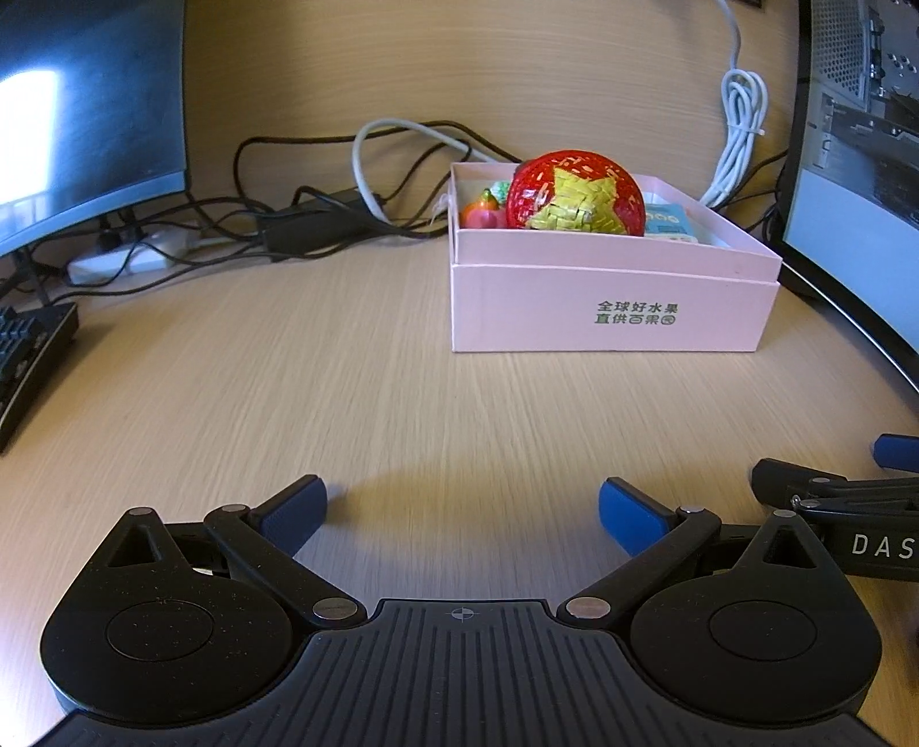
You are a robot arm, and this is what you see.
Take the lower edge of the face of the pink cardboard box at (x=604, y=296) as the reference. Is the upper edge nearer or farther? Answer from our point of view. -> nearer
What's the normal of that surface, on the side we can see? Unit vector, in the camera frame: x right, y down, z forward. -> (0.01, 0.60, -0.80)
